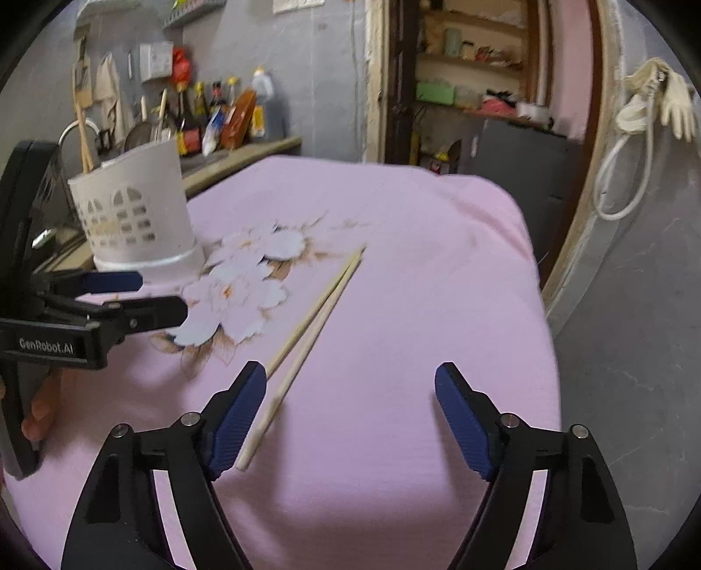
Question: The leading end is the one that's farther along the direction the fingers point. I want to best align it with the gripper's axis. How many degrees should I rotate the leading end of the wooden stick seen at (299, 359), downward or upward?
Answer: turn it 27 deg down

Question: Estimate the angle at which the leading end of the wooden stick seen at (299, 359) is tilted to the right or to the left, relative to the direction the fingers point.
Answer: 22 deg right

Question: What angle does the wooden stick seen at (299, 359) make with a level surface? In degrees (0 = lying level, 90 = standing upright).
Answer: 1 deg

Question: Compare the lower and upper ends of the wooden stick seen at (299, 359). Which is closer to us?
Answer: lower

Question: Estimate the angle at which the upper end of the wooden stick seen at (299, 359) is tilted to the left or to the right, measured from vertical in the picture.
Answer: 29 deg right

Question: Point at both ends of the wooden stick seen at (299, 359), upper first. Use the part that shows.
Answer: (363, 247) and (238, 469)

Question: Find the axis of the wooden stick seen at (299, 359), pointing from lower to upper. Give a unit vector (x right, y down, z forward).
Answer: [0.33, -0.61, 0.72]

